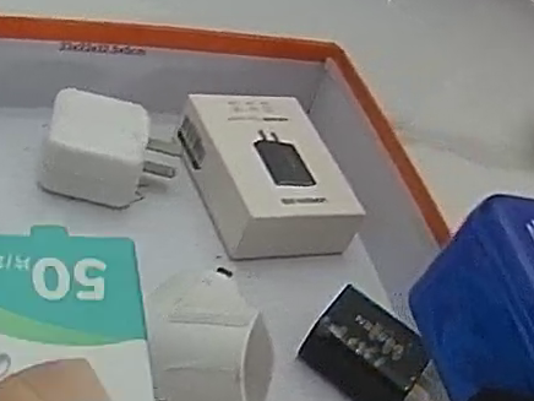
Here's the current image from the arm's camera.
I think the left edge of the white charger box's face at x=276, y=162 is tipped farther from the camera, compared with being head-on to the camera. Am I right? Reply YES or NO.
NO
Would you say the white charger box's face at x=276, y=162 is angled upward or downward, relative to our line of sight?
Up.
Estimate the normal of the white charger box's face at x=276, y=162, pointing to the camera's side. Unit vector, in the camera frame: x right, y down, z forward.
[0.35, -0.69, -0.64]
